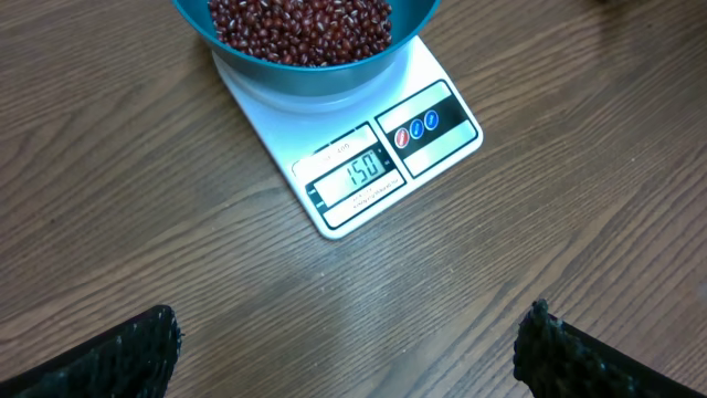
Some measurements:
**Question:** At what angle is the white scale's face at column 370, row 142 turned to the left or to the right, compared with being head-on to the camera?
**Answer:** 12° right

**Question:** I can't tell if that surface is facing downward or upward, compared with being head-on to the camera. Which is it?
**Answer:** up

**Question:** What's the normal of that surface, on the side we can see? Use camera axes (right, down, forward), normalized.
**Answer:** (0.15, -0.13, -0.98)

